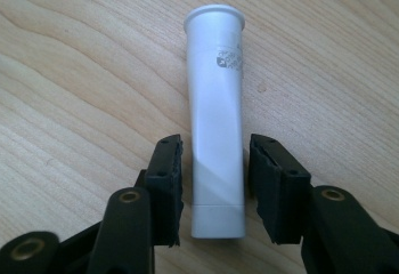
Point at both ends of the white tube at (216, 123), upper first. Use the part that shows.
(212, 4) and (219, 238)
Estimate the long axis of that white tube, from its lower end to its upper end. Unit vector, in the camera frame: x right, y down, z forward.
[-0.02, -0.99, 0.13]
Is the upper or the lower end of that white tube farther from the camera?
Upper.
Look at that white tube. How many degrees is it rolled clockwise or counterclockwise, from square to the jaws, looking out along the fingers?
CCW by 2°.
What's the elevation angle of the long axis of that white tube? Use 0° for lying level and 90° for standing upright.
2°.
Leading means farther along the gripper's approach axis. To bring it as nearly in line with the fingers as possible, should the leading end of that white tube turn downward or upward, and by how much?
Turn it down by 64°.
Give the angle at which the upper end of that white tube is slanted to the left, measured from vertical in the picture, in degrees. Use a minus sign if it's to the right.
2
